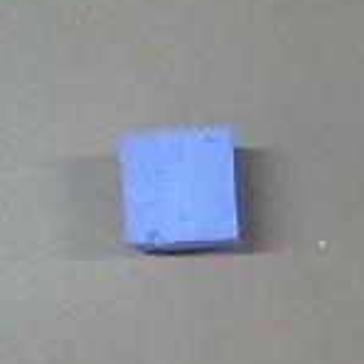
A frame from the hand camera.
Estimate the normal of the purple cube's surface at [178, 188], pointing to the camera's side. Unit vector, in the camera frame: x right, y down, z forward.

x=-0.06, y=-0.11, z=-0.99

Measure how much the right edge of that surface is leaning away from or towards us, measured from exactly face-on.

Towards us by 4°

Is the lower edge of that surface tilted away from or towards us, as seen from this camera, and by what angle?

Towards us by 6°

